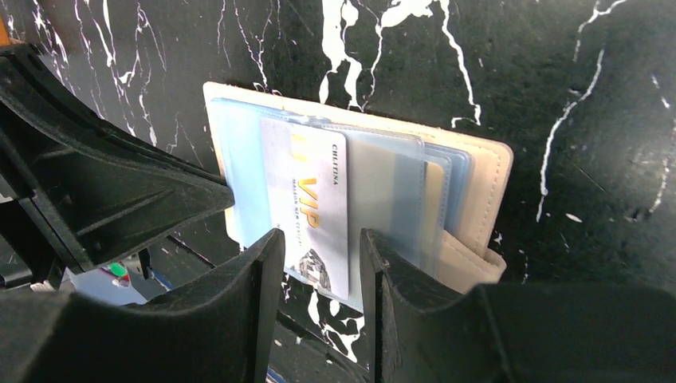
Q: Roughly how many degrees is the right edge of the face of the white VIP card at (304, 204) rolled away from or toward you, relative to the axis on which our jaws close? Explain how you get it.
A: Normal (right, down, forward): [-0.62, 0.35, -0.70]
Line between the fingertips: [1.00, -0.01, 0.01]
Result: 39 deg toward me
